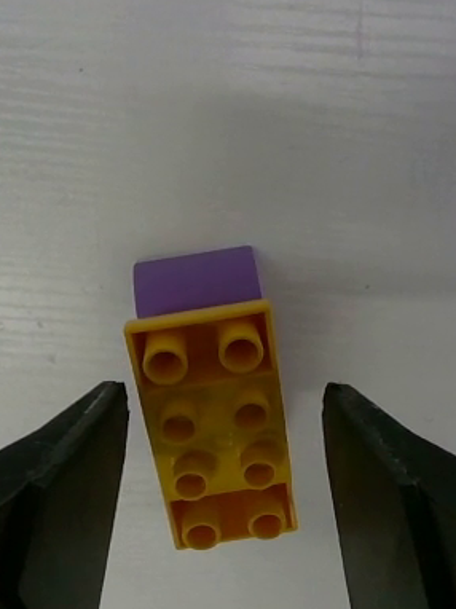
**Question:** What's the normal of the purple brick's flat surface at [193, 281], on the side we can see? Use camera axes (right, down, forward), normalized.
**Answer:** [-0.12, -0.82, -0.56]

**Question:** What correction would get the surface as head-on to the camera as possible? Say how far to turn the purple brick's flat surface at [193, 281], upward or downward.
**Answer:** Turn it down by 58°.

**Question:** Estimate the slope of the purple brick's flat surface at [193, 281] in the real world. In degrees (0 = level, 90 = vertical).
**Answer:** 81°.

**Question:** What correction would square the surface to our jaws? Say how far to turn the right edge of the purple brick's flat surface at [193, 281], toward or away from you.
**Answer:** Turn it away from me by 6°.

